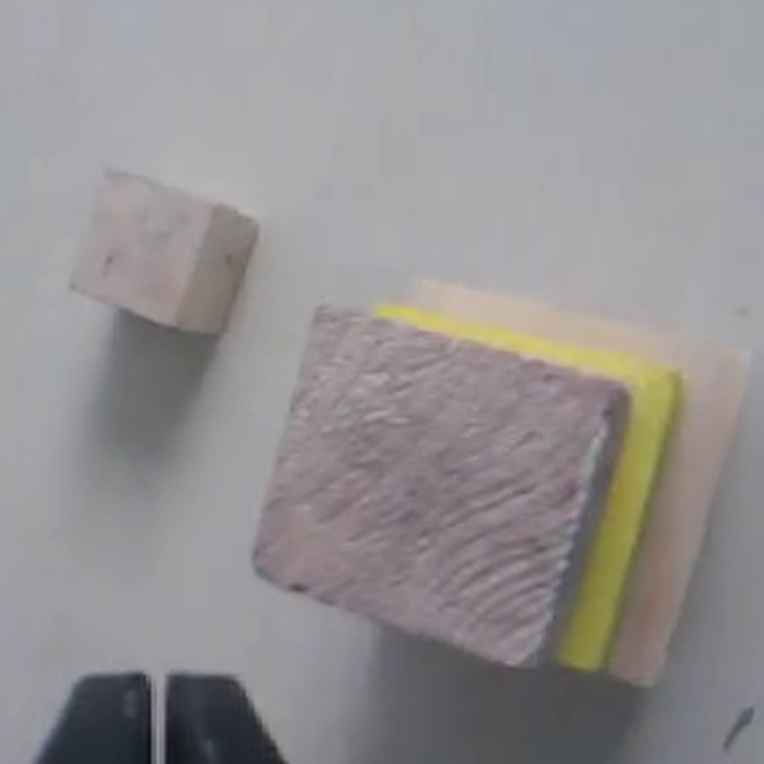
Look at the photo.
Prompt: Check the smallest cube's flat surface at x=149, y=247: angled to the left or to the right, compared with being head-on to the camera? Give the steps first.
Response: Normal (right, down, forward): x=-0.23, y=-0.04, z=-0.97
Result: left

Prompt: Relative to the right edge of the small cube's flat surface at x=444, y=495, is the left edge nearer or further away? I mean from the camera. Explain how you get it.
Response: Normal (right, down, forward): x=-0.21, y=-0.03, z=-0.98
Result: further away

